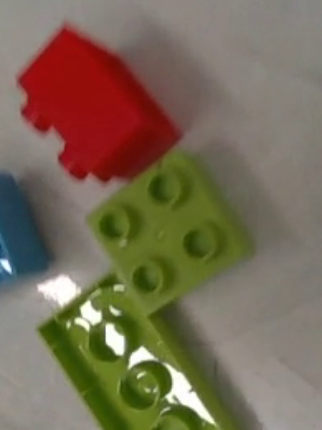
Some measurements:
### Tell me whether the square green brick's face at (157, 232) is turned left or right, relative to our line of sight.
left

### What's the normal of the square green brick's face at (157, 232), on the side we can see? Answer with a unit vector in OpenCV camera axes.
[-0.31, -0.01, -0.95]

